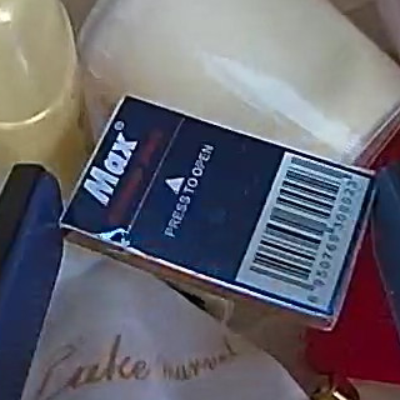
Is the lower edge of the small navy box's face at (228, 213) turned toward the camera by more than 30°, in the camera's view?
No.

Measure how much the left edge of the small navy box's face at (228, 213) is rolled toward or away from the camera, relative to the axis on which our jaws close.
2° away.

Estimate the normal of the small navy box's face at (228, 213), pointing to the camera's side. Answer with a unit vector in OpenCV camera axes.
[-0.04, -0.37, -0.93]

